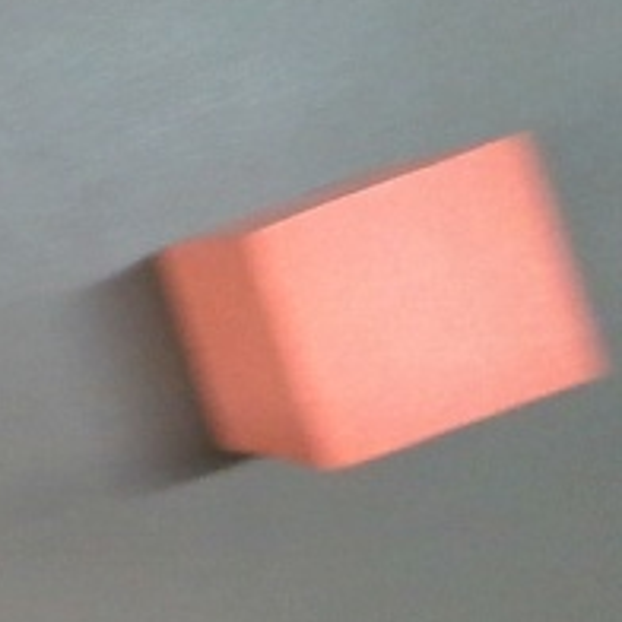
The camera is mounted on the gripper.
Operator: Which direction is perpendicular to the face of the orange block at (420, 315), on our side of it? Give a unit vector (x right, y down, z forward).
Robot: x=0.41, y=-0.02, z=-0.91
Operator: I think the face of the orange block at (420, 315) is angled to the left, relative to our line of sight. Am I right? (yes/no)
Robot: No.
